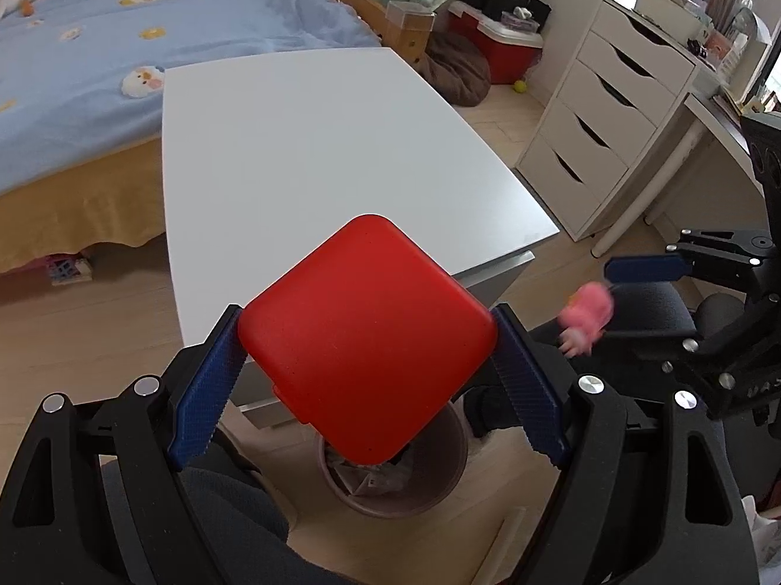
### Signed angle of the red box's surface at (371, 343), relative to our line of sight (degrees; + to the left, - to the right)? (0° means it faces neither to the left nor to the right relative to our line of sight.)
-3

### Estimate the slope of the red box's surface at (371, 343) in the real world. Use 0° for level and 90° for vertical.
13°

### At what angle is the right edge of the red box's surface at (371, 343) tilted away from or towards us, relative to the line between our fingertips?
2° away from us

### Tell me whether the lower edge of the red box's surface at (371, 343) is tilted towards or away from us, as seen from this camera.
Towards us

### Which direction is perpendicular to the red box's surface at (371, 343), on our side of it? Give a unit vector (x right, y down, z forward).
[0.10, -0.30, -0.95]

